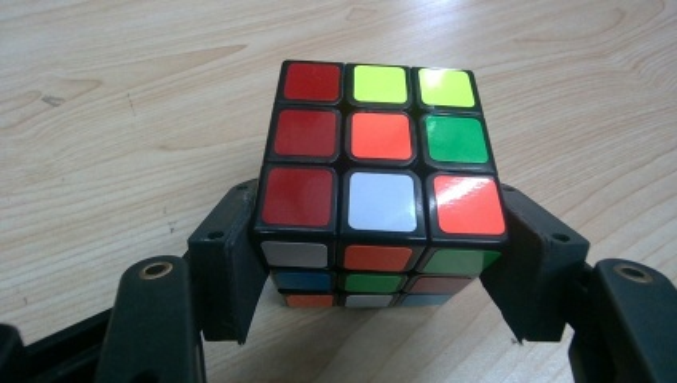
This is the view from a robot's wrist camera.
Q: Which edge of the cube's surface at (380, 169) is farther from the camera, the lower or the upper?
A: upper
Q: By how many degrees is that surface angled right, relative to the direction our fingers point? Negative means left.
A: 3
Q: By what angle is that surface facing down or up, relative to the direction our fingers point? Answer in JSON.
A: {"direction": "up", "degrees": 44}
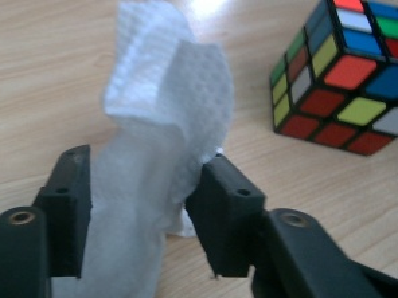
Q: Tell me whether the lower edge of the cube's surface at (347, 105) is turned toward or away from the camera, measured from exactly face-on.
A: away
